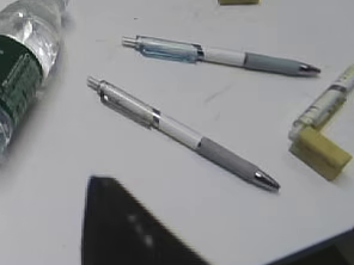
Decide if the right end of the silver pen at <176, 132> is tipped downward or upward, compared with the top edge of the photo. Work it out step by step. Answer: Ends: right <279, 188>; left <86, 82>
Result: Down.
